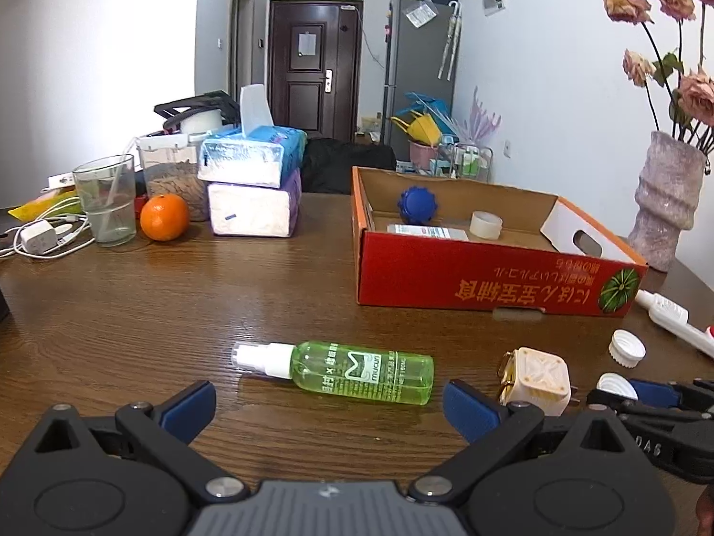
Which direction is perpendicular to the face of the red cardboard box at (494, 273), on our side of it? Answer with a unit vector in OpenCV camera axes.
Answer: (0.03, 0.53, -0.85)
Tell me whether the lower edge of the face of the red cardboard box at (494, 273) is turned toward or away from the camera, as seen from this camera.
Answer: away from the camera
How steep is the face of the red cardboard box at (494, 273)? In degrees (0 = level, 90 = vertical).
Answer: 87 degrees
